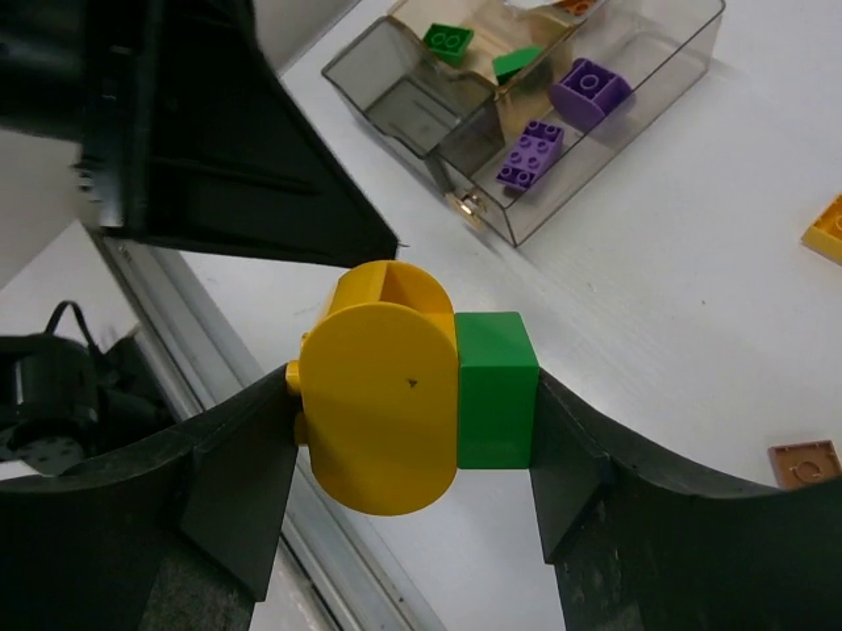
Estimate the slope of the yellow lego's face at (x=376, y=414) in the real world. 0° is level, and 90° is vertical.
42 degrees.

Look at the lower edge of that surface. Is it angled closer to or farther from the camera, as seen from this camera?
Farther from the camera.

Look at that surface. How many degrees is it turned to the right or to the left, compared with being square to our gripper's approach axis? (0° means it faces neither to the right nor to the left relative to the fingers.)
1 degree to the left.

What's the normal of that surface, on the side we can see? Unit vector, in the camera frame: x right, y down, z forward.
(-0.04, 0.32, -0.95)

